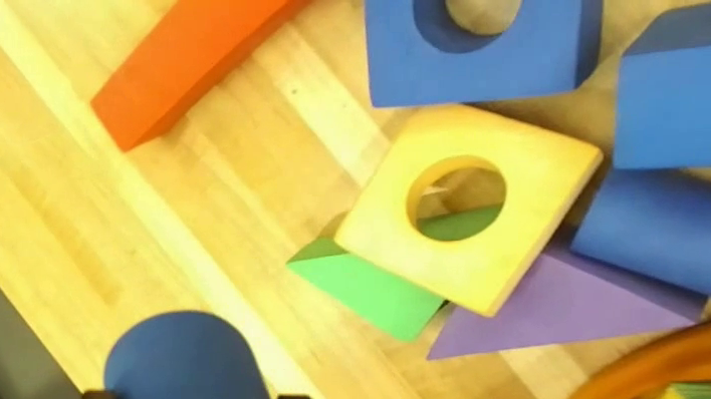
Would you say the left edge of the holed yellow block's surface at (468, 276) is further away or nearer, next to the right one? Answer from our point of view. Further away
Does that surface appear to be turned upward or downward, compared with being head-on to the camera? Up
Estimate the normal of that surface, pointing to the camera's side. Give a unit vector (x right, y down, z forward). [-0.34, -0.29, -0.89]
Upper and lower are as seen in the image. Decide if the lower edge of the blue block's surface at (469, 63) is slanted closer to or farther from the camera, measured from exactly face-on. Farther
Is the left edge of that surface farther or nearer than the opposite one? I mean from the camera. Farther
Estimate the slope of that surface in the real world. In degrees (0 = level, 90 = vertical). 1 degree
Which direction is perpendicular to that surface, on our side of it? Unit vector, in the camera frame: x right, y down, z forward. [-0.39, 0.30, -0.87]
